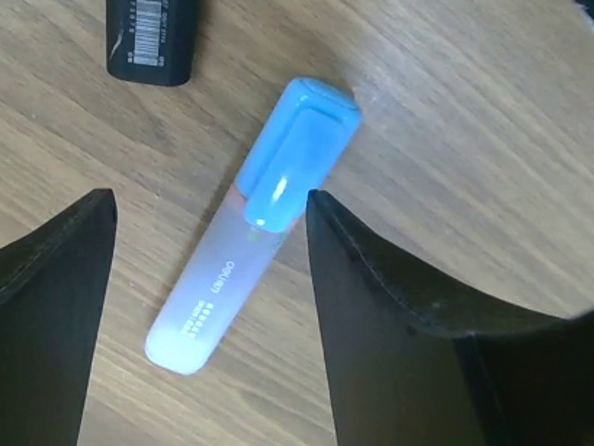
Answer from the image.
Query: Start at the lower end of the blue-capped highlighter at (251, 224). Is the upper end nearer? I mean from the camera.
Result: yes
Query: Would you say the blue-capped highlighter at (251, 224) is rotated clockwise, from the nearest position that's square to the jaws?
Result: yes
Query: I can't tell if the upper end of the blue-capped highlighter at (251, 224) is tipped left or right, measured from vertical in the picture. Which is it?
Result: right
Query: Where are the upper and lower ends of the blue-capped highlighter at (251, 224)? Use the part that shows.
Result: (333, 88) and (164, 369)
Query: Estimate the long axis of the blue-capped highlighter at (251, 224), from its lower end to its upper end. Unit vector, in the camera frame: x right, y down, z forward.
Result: (0.47, -0.71, -0.52)
